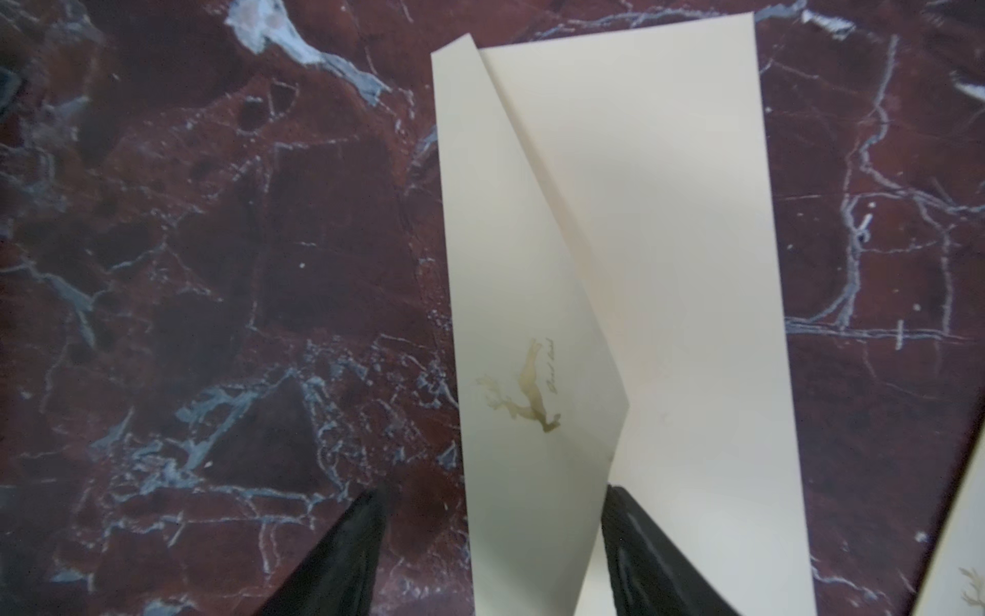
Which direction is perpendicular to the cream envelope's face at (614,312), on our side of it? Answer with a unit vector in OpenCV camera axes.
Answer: (-0.03, -0.03, -1.00)
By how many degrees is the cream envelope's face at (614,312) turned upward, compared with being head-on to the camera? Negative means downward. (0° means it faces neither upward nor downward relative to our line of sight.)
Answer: 1
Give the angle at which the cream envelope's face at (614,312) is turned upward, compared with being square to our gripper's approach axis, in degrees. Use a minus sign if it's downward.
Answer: 29
